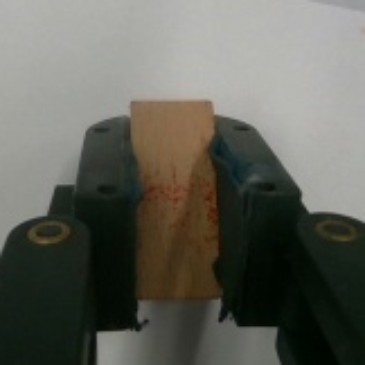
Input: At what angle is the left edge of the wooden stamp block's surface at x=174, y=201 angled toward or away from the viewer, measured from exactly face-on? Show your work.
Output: Normal (right, down, forward): [0.07, -0.14, -0.99]
Result: 3° toward
